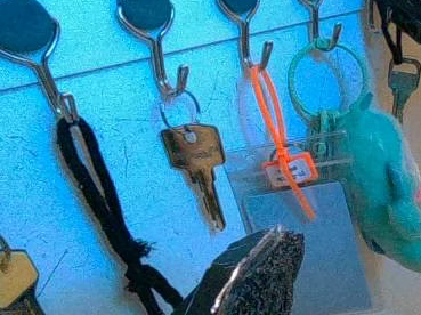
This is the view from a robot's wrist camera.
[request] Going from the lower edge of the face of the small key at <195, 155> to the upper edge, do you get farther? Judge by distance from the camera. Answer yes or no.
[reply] no
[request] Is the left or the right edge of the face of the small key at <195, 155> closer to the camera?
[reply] left
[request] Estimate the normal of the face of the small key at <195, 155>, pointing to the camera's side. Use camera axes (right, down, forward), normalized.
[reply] [0.25, 0.33, -0.91]
